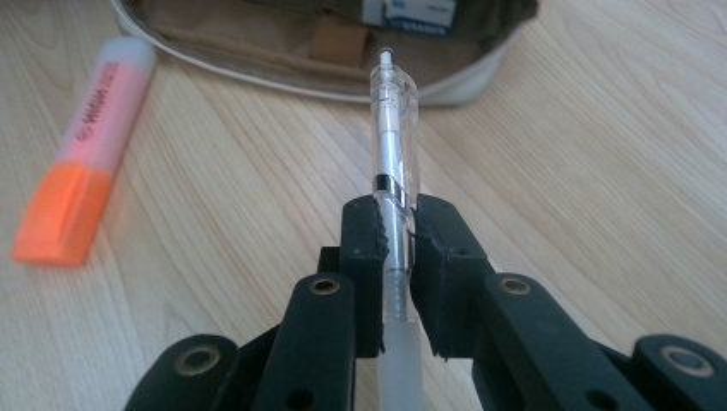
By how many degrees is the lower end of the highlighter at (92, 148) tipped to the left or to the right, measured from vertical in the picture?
to the left by 23°
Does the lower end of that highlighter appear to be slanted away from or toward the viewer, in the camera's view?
toward the viewer
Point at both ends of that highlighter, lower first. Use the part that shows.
(43, 266) and (138, 38)
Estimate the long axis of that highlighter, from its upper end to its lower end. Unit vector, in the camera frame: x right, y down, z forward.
(0.00, 0.88, -0.47)
